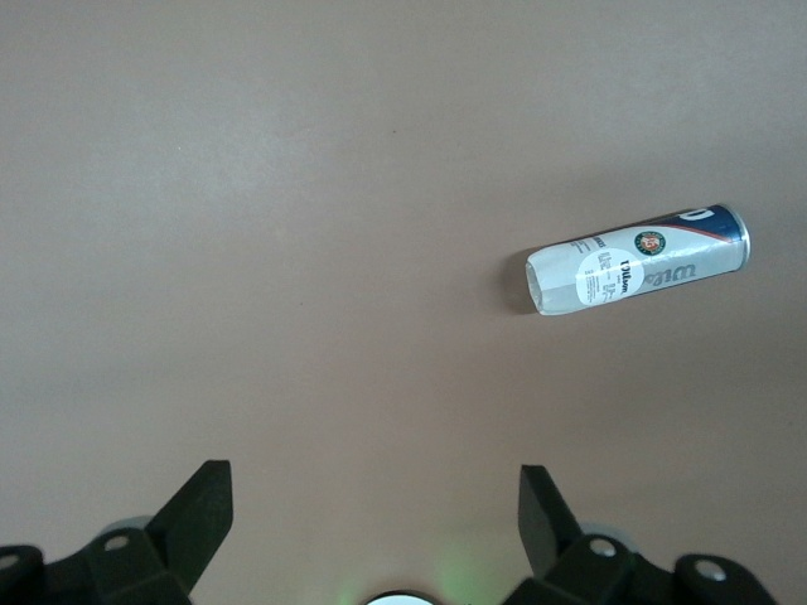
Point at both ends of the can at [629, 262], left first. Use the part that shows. [528, 286] and [748, 233]
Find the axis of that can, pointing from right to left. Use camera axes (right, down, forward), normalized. (-0.97, 0.24, 0.07)
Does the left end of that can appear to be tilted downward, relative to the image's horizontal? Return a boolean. true
